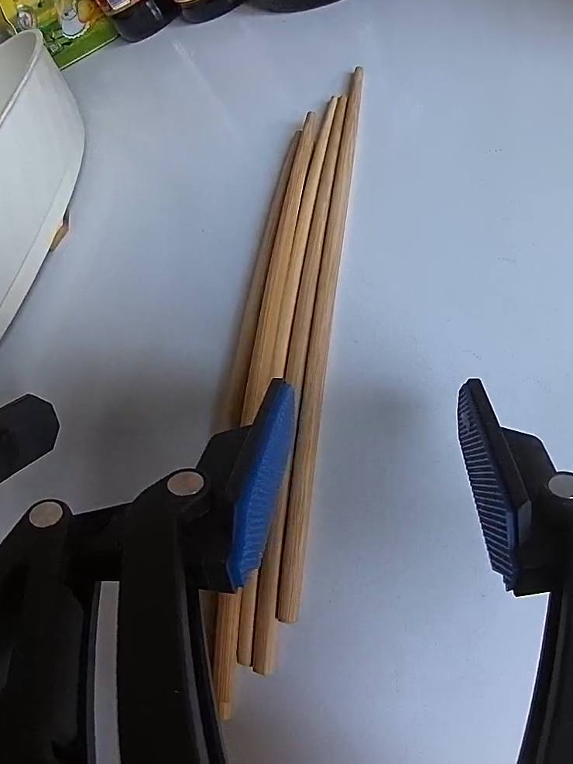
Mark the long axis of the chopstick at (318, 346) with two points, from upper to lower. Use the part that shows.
(361, 68) and (288, 623)
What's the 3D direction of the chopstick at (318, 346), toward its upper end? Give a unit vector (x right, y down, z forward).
(0.15, -0.96, 0.22)
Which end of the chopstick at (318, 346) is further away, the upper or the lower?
The upper end.
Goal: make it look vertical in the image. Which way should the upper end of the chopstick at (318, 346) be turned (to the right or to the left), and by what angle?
Turn it 8° to the left.
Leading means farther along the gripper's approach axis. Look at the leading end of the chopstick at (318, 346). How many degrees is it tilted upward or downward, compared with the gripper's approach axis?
50° upward.
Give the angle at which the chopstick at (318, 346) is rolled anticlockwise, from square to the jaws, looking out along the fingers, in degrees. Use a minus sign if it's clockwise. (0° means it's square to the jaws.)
-6
